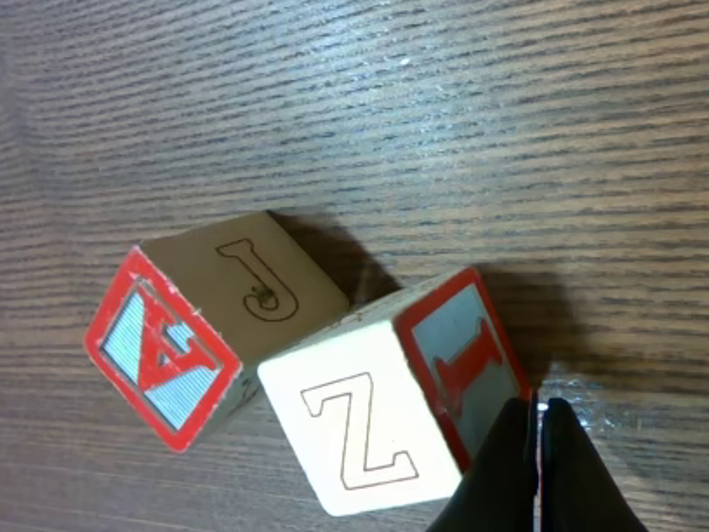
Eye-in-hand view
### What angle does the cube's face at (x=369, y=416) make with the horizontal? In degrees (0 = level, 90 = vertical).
4°.

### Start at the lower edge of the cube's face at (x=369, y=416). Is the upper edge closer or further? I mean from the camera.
Closer.

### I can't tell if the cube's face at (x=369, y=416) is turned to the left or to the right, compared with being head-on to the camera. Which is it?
Left.

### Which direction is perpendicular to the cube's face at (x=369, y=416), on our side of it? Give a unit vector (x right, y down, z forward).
[-0.54, 0.28, -0.80]

